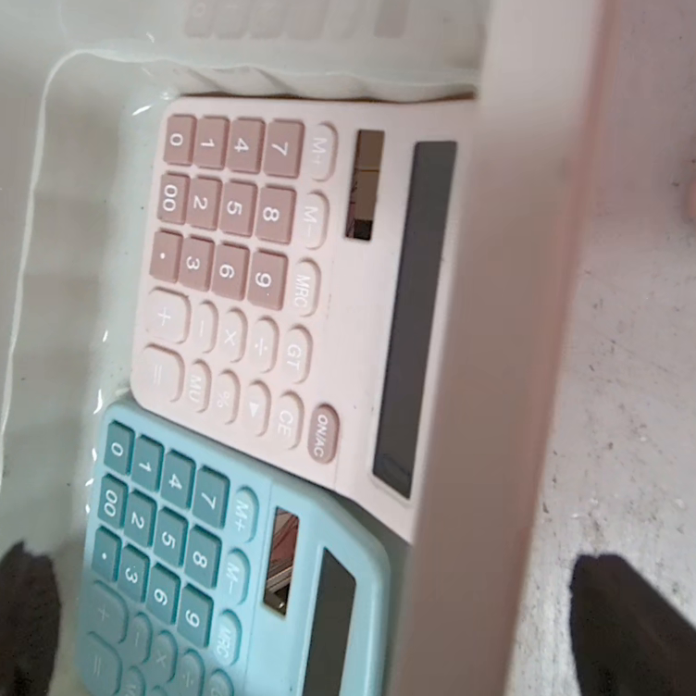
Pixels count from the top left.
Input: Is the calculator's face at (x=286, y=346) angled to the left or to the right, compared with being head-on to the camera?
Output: left
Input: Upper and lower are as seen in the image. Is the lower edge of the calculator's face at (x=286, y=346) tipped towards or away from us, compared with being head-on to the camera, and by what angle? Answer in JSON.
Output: {"direction": "away", "degrees": 3}
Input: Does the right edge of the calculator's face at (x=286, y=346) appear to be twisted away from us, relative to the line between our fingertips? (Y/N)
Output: N
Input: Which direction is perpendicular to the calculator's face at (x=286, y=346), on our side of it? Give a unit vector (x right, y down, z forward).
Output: [-0.42, 0.05, -0.91]
